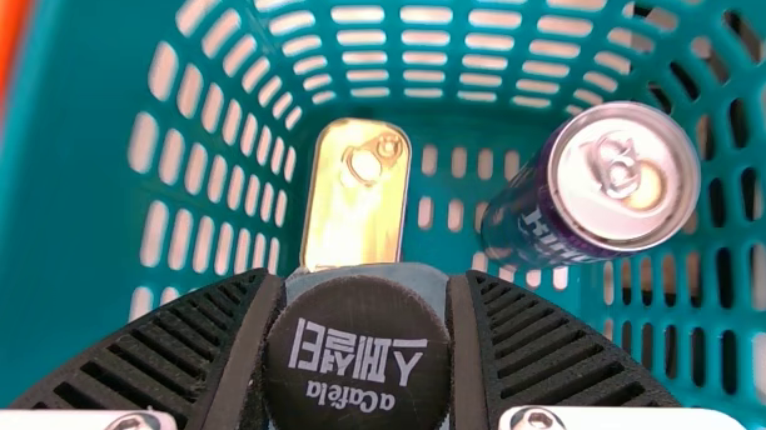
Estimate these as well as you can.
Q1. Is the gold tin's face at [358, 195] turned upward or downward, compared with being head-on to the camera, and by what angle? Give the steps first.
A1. Normal (right, down, forward): [-0.06, -0.21, -0.98]
Result: 14° upward.

